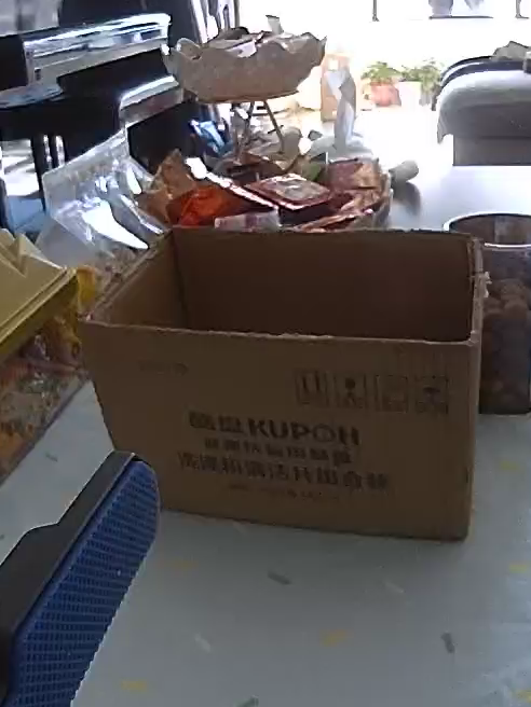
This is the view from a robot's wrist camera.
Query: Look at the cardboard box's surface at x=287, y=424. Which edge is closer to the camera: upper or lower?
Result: the upper edge
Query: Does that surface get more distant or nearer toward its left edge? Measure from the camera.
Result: more distant
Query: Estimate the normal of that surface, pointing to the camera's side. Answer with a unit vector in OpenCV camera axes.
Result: x=-0.30, y=0.55, z=-0.78
